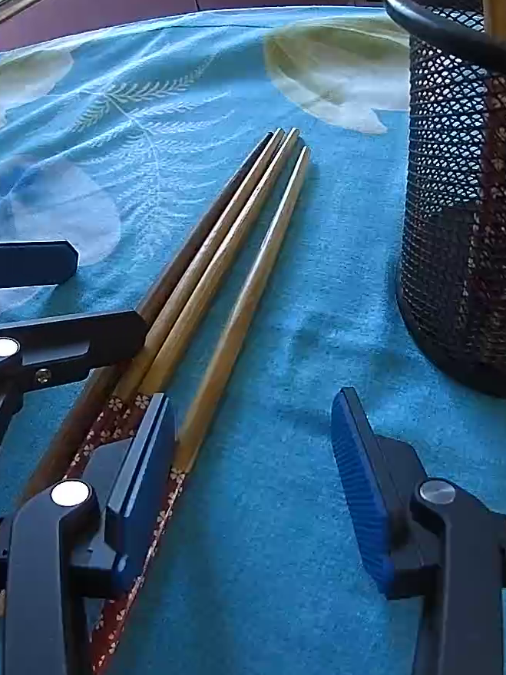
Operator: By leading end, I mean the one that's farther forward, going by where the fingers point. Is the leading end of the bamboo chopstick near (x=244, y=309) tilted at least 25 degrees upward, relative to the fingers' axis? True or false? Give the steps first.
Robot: Ends: upper (x=310, y=148); lower (x=177, y=470)
Axis, lower to upper (right, down, forward): x=0.32, y=-0.82, z=0.48
Fingers: x=-0.01, y=-0.35, z=0.94
Result: True.
